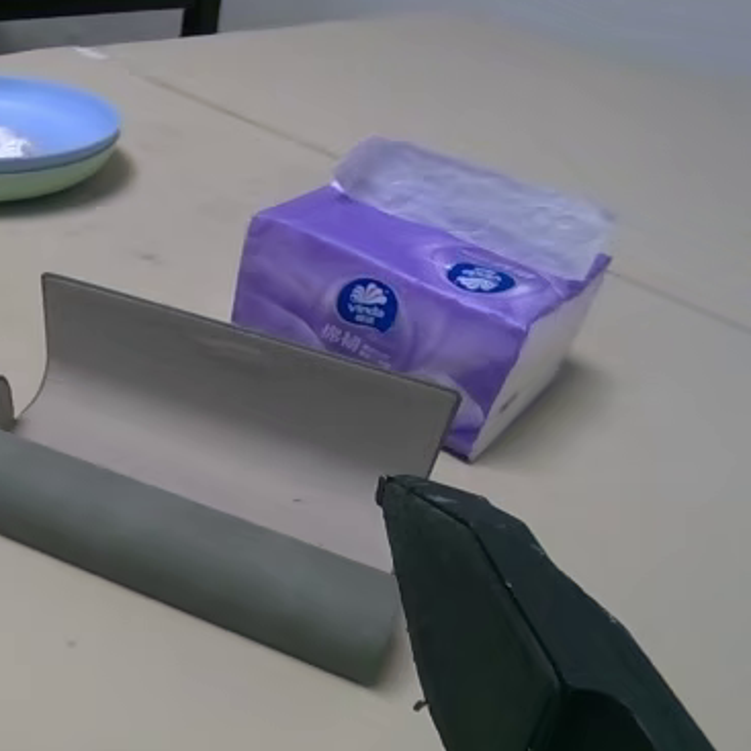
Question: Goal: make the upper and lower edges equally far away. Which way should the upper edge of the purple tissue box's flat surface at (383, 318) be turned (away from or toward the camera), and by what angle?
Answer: turn it 14° away from the camera

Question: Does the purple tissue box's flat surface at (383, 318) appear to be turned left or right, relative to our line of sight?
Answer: left

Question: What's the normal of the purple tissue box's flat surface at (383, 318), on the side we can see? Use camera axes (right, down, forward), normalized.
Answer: (-0.45, 0.27, -0.85)

